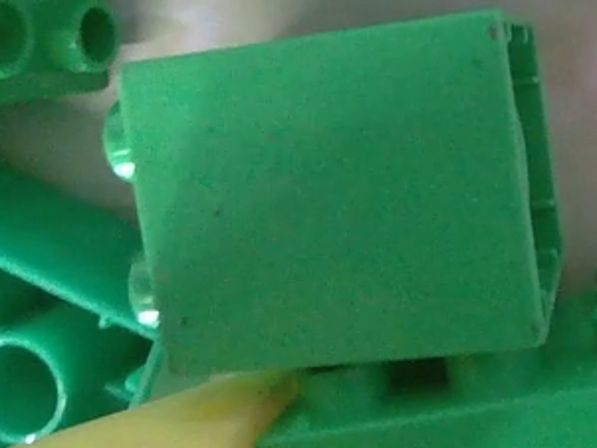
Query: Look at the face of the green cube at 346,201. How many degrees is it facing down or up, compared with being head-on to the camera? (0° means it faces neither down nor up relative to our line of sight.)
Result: 11° down
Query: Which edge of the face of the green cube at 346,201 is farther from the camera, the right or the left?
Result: The left edge
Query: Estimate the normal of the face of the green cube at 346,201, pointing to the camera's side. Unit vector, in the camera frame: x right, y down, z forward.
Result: [-0.37, 0.21, -0.90]
